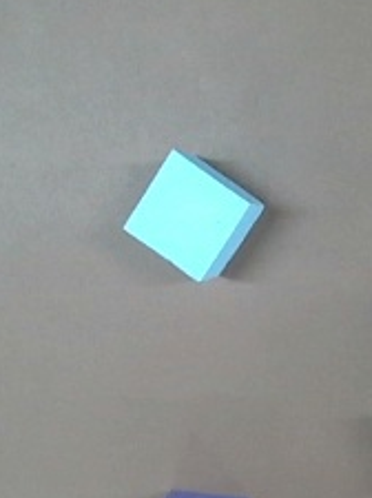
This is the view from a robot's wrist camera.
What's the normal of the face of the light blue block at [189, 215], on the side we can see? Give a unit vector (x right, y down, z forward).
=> (-0.22, 0.03, -0.97)
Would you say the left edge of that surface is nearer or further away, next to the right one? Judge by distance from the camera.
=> further away
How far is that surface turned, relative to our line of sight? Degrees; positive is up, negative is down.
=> 0
